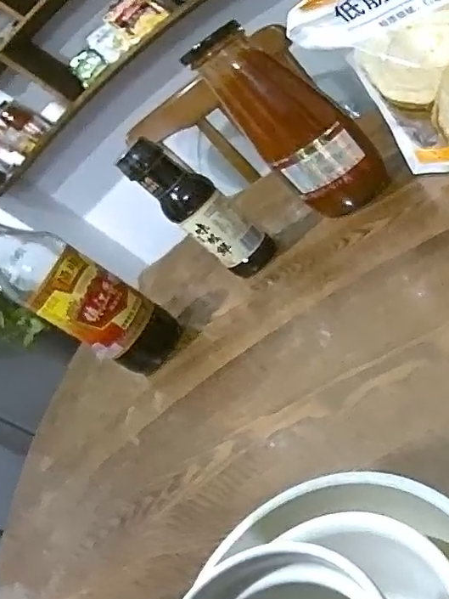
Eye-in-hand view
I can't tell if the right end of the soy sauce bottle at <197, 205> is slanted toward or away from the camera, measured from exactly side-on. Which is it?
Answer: away
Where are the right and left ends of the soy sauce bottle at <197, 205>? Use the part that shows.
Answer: <264, 267> and <129, 147>
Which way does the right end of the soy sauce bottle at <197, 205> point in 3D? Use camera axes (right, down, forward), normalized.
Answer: [0.70, 0.64, 0.30]
